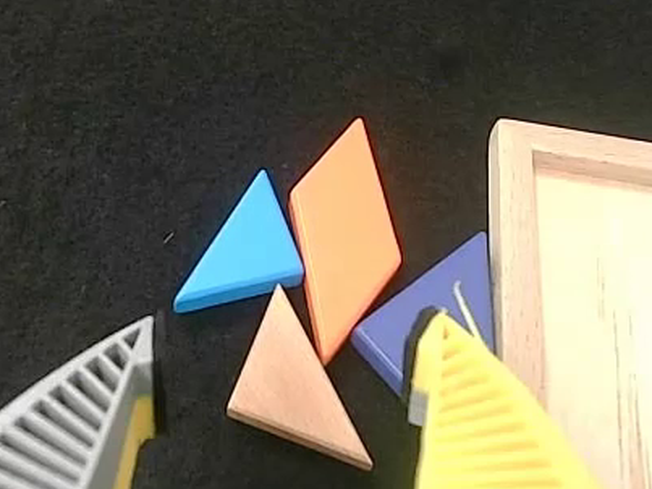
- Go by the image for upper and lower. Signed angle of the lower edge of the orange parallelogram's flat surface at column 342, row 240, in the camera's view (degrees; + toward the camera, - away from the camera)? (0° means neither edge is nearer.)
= 27
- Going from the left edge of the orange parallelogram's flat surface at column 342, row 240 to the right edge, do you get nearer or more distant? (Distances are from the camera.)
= More distant
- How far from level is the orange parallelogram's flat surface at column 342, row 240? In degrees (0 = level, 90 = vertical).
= 1°
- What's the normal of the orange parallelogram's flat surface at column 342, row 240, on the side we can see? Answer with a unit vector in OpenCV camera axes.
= [0.17, -0.44, -0.88]
